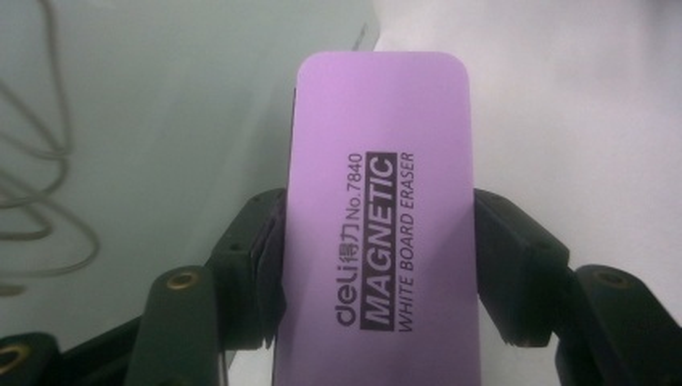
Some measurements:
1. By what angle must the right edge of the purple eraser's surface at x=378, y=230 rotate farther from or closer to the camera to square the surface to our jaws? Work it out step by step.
Normal (right, down, forward): x=-0.02, y=-0.17, z=-0.99
Line between the fingertips: x=1.00, y=0.00, z=0.00
Result: Turn it farther from the camera by 1°.
